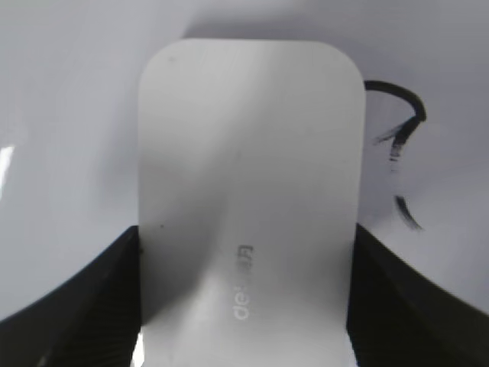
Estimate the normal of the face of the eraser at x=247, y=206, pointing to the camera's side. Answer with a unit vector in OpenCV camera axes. x=-0.08, y=0.15, z=-0.99
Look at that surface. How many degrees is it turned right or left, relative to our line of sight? left by 4°
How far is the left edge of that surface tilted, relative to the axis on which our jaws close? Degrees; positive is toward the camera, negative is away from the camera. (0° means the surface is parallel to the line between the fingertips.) -6
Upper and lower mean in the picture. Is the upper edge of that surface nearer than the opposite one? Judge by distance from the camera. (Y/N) Y
